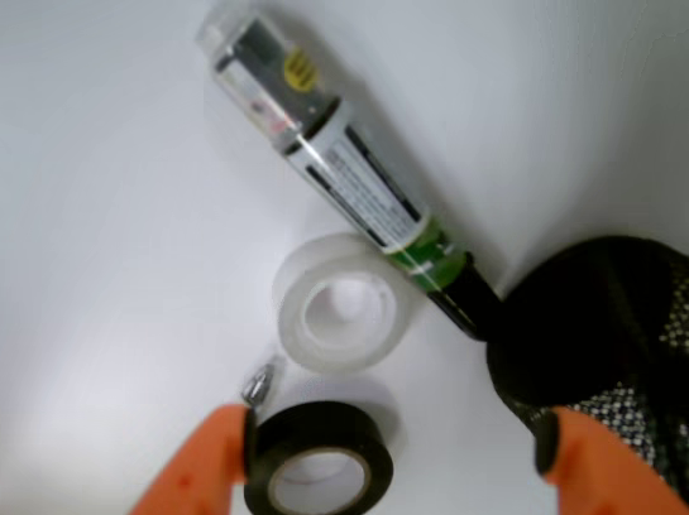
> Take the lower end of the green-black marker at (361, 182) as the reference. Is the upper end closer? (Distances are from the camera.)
yes
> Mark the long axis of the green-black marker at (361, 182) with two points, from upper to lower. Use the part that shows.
(213, 12) and (494, 333)
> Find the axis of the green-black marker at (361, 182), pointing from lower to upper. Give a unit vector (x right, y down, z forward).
[-0.64, -0.63, -0.44]
